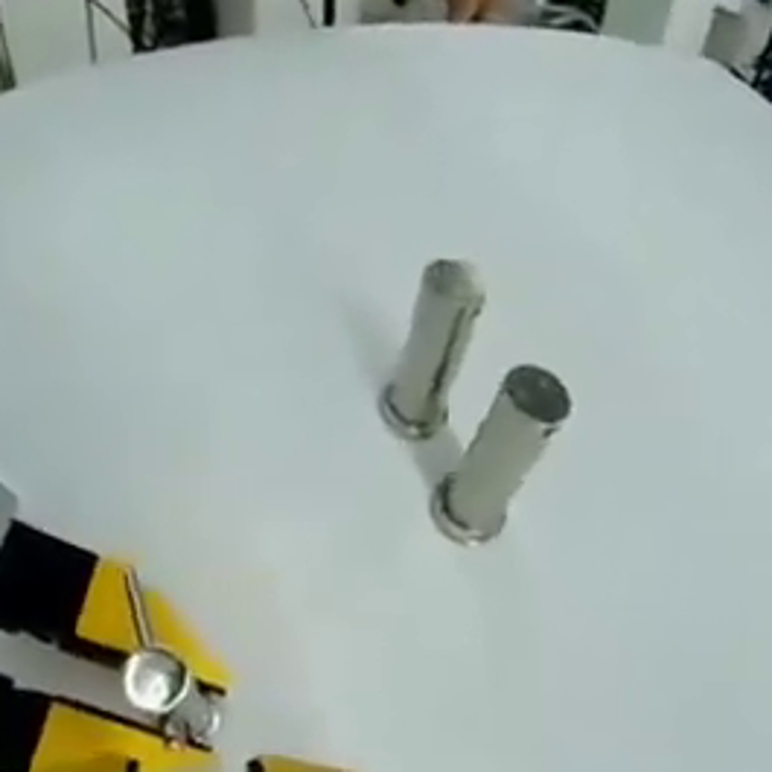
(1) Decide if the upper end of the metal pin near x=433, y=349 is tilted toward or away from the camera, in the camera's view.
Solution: toward the camera
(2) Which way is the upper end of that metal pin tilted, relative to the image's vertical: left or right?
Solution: right
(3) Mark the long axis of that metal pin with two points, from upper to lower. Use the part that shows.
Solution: x=461, y=262 and x=402, y=436
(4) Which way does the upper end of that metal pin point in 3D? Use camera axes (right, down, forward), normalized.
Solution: [0.19, -0.63, -0.76]
